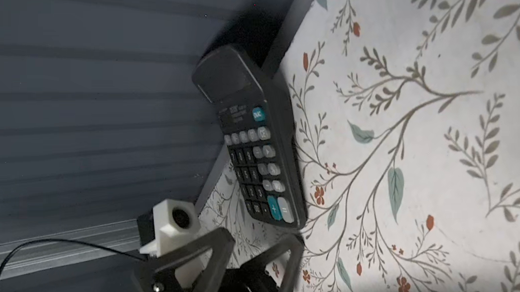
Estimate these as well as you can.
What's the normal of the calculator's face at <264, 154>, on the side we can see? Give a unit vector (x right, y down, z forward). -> x=-0.81, y=0.26, z=-0.52
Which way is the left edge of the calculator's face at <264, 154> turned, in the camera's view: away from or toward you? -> away from me
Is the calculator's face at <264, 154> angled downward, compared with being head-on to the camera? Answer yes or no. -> yes
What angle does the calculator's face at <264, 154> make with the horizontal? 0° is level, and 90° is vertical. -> 12 deg
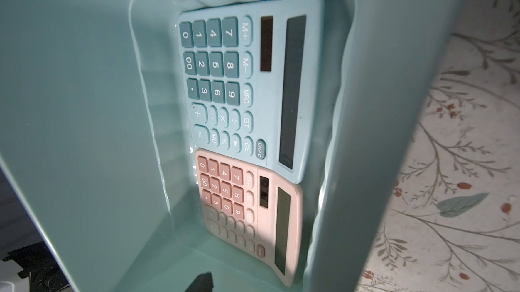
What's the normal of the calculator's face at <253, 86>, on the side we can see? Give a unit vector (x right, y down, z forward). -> x=-0.51, y=0.26, z=-0.82
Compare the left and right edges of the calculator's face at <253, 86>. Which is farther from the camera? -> the left edge
